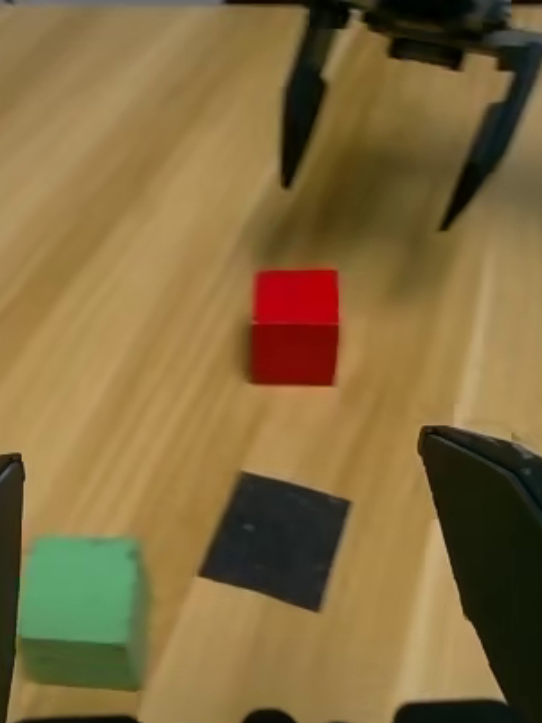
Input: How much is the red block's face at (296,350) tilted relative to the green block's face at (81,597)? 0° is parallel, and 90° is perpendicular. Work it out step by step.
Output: Normal (right, down, forward): (-0.05, 0.63, -0.77)
Other normal: (0.01, -0.69, -0.72)
Result: 83 degrees.
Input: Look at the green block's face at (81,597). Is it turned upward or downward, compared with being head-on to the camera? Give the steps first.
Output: Normal (right, down, forward): (0.01, -0.69, -0.72)
Result: Up.
